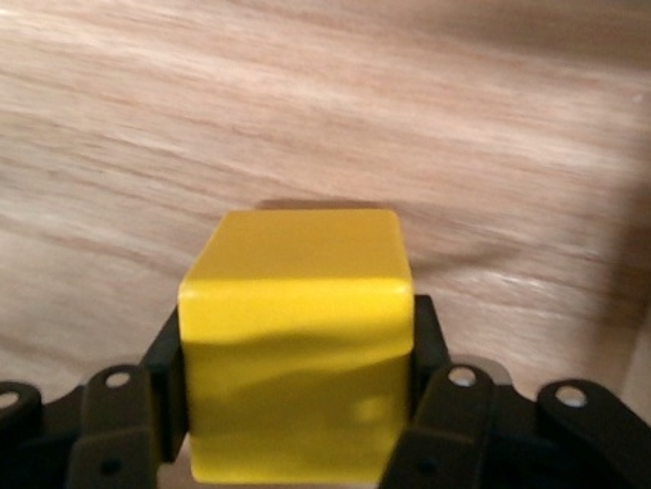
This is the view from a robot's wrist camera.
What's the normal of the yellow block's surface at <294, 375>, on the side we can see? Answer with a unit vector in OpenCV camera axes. (-0.02, 0.35, -0.94)
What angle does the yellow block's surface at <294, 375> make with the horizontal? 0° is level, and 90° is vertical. 10°.
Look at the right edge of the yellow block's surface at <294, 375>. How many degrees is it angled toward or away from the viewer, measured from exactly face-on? 4° toward the viewer.
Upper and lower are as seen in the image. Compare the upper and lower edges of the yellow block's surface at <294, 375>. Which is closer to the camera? The upper edge.
